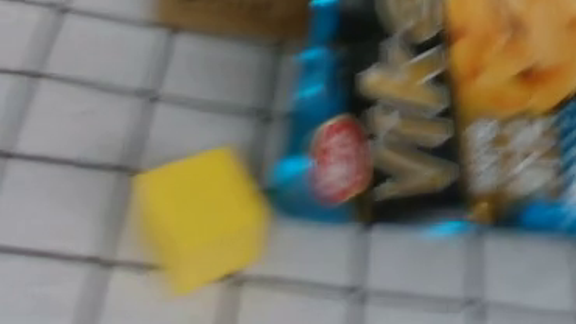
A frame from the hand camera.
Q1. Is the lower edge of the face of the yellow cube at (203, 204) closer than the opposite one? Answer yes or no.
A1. Yes.

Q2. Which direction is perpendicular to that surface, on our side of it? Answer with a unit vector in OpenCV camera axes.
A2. x=0.11, y=-0.57, z=-0.82

